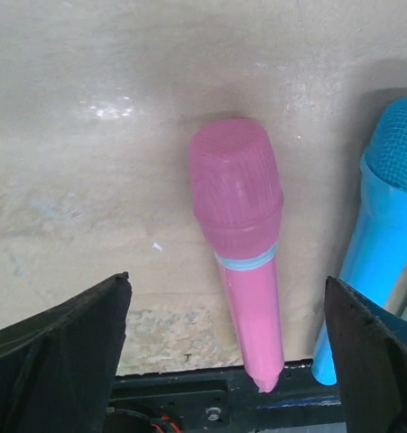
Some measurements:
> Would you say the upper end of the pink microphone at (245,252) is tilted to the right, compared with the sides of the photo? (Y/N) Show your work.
Ends: upper (225,119); lower (266,392)
Result: N
